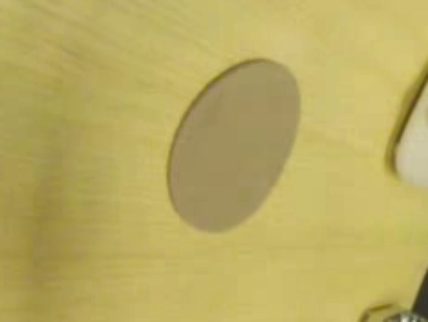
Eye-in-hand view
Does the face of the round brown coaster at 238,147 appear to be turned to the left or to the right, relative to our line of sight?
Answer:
Right
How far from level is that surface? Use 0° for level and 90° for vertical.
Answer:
1°
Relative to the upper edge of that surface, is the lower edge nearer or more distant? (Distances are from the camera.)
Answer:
More distant
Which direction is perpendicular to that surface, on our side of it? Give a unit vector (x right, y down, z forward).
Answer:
[0.69, 0.34, -0.64]
